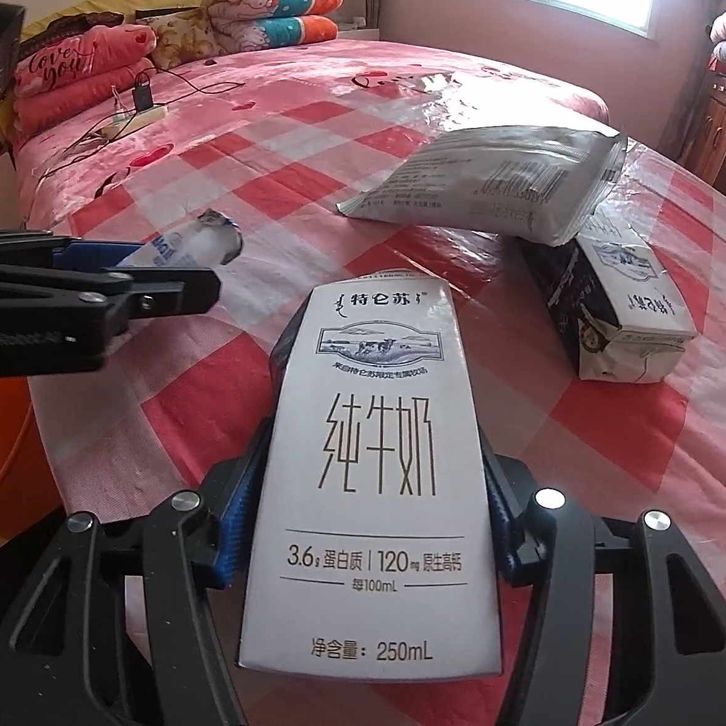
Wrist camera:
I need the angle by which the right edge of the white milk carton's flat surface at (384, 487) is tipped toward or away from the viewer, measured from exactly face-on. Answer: away by 3°
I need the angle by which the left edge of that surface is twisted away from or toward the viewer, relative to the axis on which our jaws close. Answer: toward by 1°
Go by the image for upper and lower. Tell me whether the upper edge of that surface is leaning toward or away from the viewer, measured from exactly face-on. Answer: away
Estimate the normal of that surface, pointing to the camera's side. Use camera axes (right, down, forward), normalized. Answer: x=0.01, y=-0.68, z=-0.73
